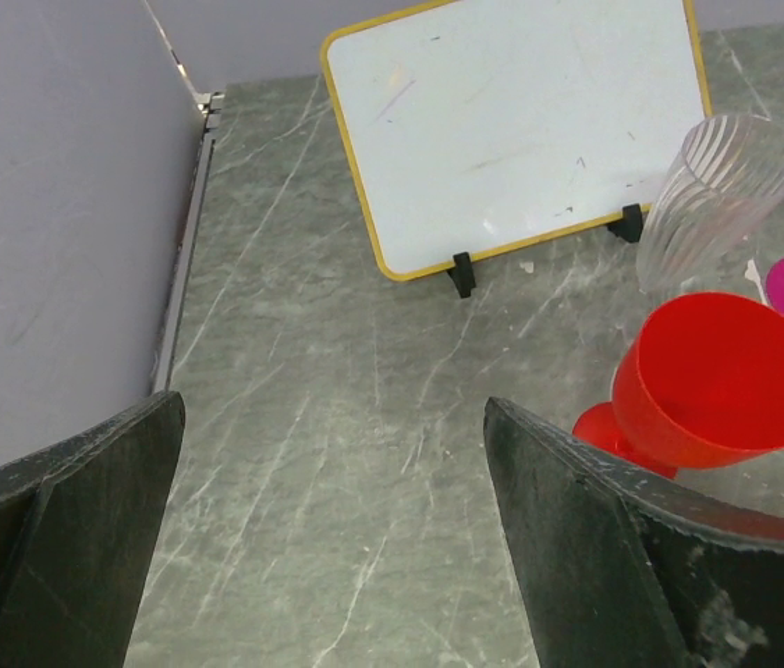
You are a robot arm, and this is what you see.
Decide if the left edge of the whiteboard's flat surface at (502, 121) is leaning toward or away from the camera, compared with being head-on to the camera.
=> toward
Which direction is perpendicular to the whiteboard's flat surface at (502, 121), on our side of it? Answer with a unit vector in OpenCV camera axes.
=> [0.09, 0.13, -0.99]
